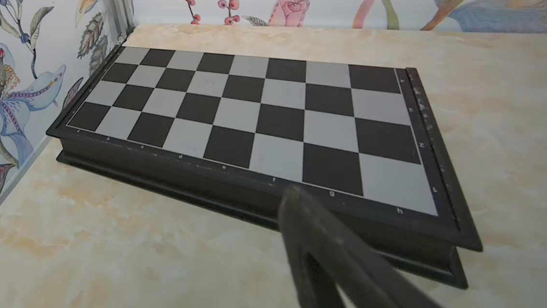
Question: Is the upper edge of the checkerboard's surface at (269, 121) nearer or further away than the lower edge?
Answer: further away

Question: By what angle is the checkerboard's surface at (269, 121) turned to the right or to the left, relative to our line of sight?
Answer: 2° to the right

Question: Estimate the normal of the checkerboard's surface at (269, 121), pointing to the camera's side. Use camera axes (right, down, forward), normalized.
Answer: [0.04, -0.67, -0.74]

